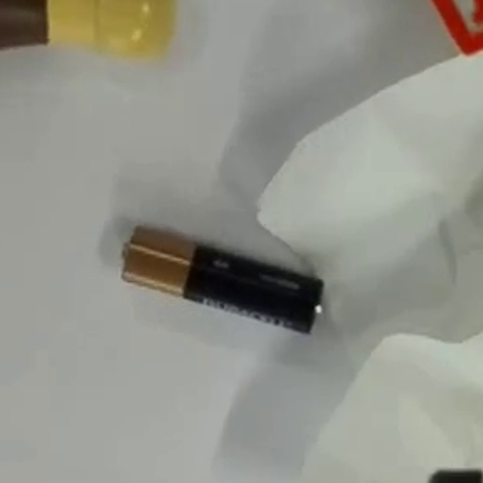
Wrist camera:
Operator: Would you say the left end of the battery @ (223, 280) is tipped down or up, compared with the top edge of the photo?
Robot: up
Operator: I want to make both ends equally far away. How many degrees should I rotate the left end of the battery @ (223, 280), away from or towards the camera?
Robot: 0°
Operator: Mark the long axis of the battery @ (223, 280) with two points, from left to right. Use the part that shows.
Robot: (122, 248) and (321, 311)
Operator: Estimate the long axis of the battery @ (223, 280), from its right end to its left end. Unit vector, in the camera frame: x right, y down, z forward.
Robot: [-0.95, -0.30, 0.00]
